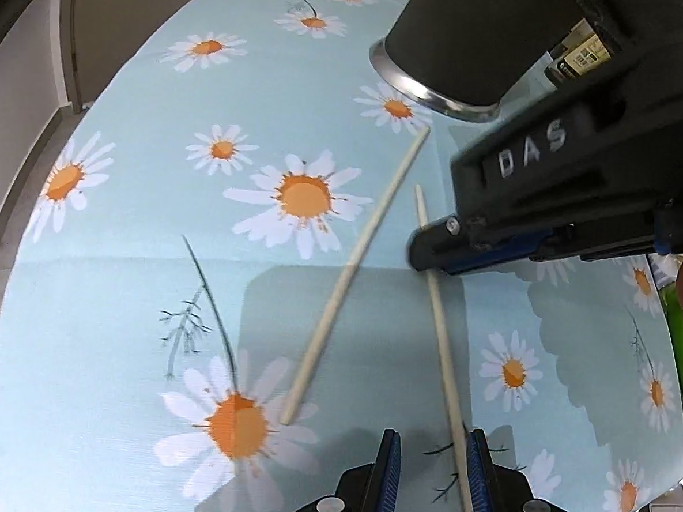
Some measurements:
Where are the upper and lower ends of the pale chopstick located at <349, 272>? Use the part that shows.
<428, 126> and <285, 425>
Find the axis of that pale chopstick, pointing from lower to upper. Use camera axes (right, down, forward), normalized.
(0.38, -0.75, 0.54)
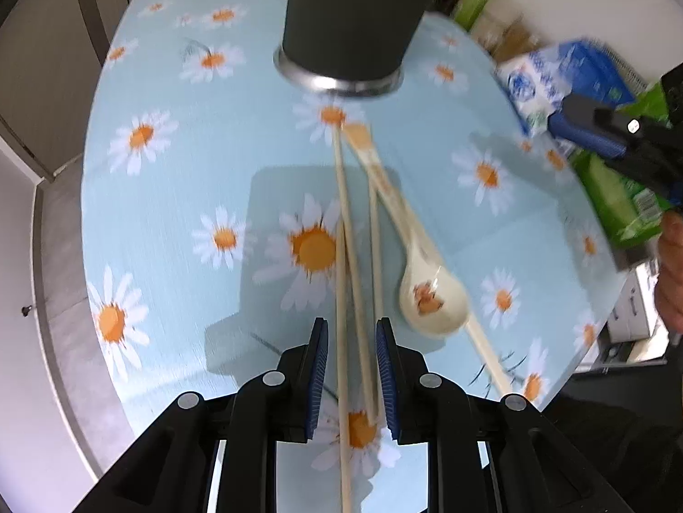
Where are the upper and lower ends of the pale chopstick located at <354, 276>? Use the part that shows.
<334, 126> and <374, 425>
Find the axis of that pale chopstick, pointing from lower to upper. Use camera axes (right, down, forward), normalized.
(-0.12, -0.96, 0.25)
